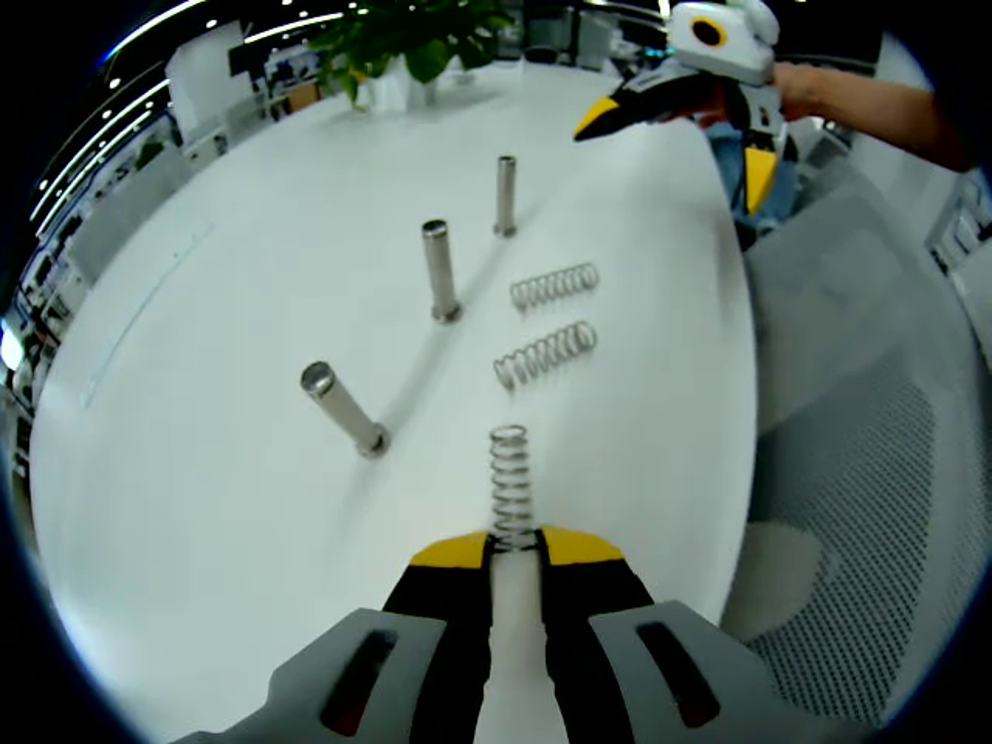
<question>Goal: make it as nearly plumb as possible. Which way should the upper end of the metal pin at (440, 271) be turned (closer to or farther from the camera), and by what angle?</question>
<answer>turn it 1° farther from the camera</answer>
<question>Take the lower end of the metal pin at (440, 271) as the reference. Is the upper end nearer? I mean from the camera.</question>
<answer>yep</answer>
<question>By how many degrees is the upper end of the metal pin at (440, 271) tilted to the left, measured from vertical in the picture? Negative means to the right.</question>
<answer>9</answer>
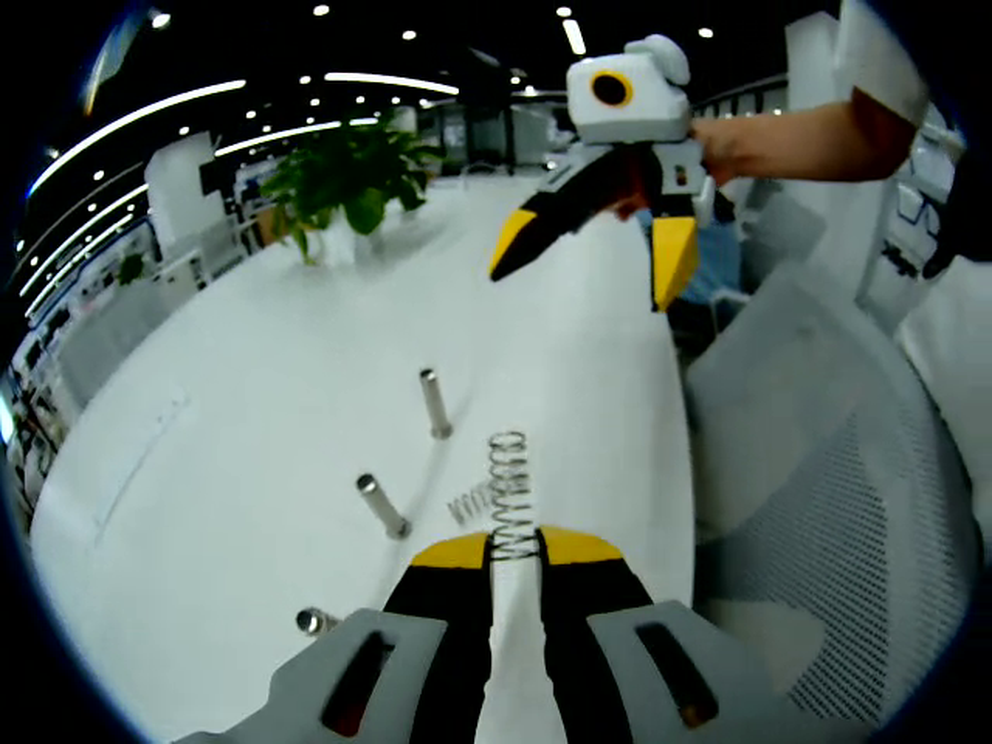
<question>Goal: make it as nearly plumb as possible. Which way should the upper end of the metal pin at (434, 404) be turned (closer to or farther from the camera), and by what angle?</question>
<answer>turn it 1° closer to the camera</answer>
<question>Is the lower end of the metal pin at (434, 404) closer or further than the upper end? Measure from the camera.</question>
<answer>further</answer>
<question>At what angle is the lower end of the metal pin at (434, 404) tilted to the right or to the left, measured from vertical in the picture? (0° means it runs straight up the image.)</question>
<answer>14° right</answer>
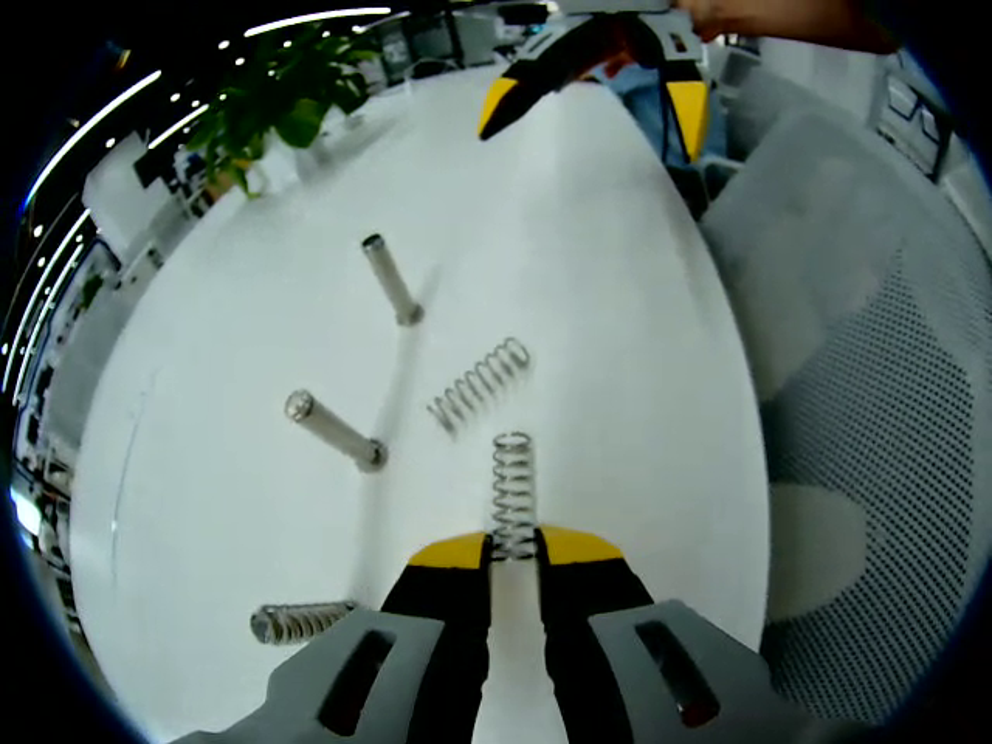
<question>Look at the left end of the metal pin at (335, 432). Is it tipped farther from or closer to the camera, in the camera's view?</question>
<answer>closer</answer>
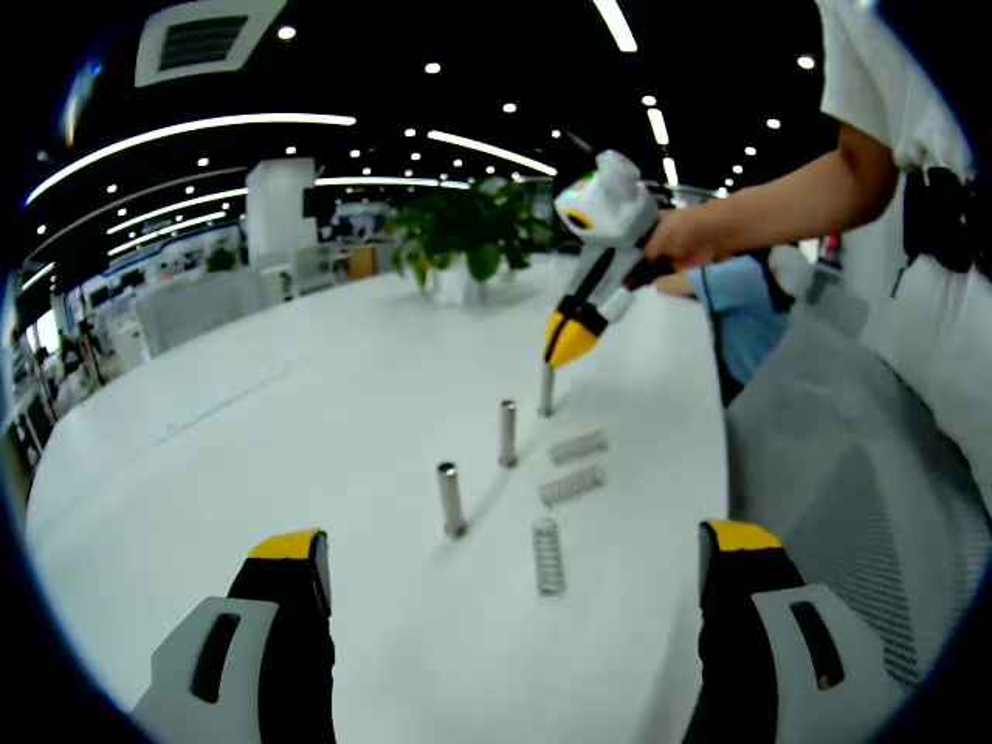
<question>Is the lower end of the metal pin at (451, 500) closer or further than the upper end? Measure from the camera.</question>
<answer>further</answer>
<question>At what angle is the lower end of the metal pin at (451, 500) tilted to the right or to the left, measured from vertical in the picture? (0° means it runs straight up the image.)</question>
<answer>9° right</answer>
